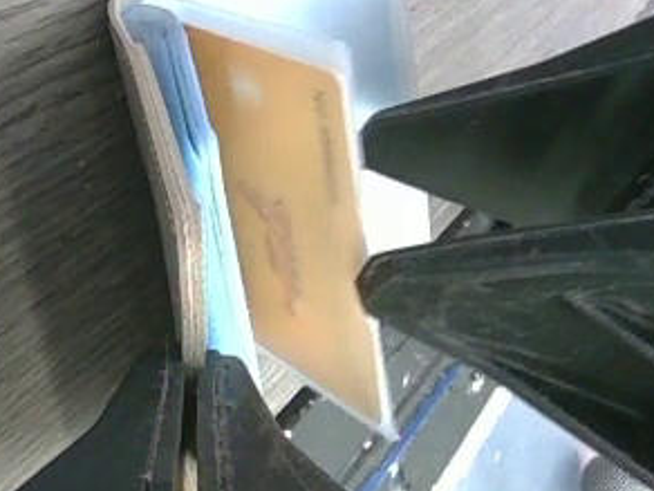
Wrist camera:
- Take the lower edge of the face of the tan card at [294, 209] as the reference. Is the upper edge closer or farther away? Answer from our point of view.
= Closer.
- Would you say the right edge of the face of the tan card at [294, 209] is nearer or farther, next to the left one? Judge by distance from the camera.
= Nearer.
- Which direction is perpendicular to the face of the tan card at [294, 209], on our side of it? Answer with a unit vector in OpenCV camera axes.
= x=-0.65, y=0.52, z=-0.56
